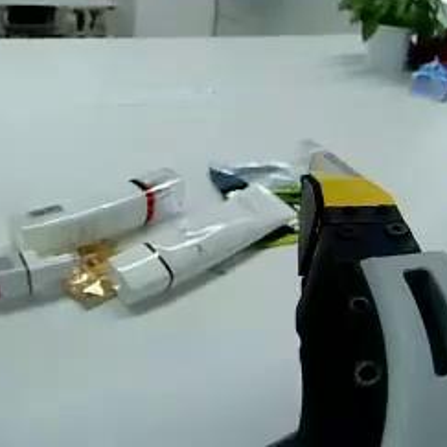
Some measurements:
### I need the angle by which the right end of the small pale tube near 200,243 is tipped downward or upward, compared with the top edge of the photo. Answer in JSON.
{"direction": "up", "degrees": 28}

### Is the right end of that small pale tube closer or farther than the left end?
Farther

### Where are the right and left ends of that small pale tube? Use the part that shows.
282,193 and 113,284

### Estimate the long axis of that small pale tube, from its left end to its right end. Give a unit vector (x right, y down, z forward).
x=0.64, y=-0.35, z=0.69

